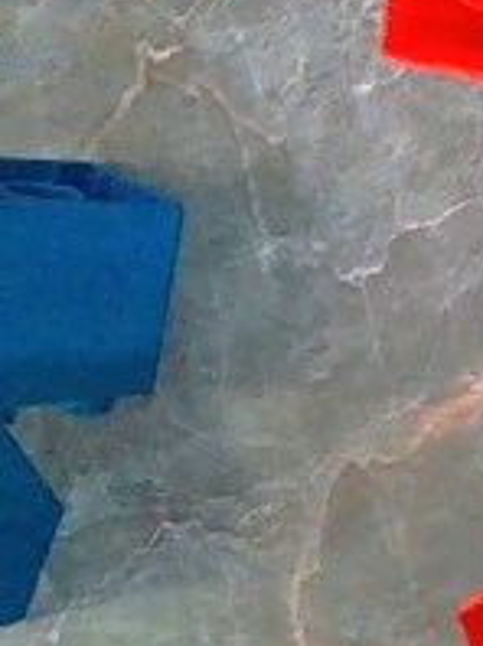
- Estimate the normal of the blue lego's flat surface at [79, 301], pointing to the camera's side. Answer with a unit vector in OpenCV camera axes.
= x=0.49, y=0.32, z=-0.81
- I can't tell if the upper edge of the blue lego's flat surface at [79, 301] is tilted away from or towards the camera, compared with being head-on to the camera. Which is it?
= Towards
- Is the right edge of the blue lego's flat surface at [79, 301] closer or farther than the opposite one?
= Farther
